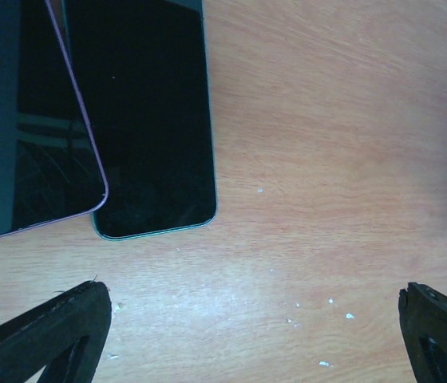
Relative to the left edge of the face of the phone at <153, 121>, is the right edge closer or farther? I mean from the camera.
Farther.
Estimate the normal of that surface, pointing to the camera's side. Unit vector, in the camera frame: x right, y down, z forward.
(0.38, 0.12, -0.92)
